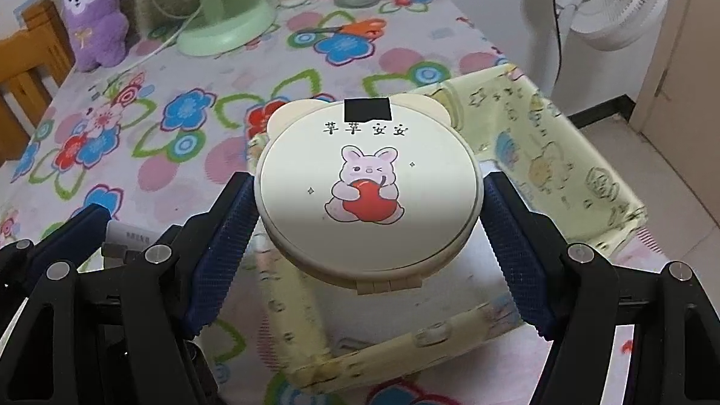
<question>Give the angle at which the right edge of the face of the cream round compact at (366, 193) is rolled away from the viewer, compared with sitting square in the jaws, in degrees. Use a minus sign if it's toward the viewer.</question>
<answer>1</answer>
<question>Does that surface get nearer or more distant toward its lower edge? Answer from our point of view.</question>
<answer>nearer</answer>
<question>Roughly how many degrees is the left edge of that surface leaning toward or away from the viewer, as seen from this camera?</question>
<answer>1 deg toward</answer>
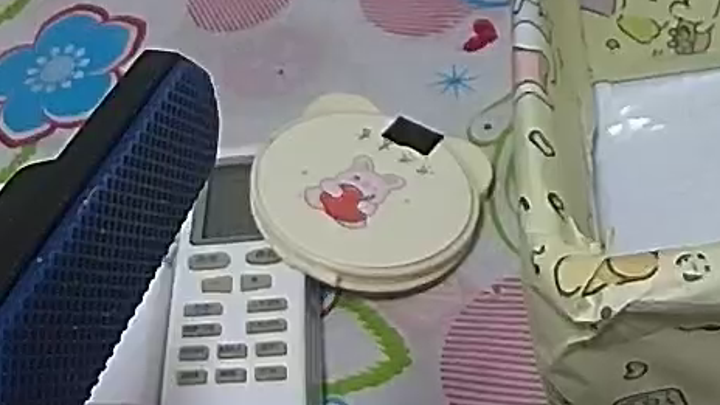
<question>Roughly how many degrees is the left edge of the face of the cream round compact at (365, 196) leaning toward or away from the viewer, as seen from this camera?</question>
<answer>6 deg toward</answer>
